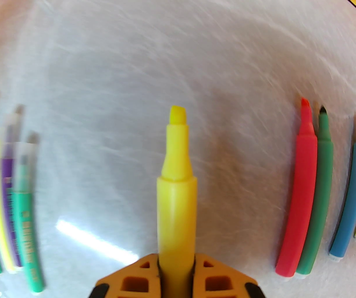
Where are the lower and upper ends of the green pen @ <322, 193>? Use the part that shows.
<300, 278> and <322, 106>
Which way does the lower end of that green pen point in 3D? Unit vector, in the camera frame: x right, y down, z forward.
[-0.08, 0.99, -0.09]
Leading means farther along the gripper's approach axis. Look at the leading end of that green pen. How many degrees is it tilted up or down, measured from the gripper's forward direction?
Up by 61 deg.
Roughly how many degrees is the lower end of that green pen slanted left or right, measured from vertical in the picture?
Left by 7 deg.
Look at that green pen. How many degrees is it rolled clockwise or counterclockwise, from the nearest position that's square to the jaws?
Clockwise by 6 deg.
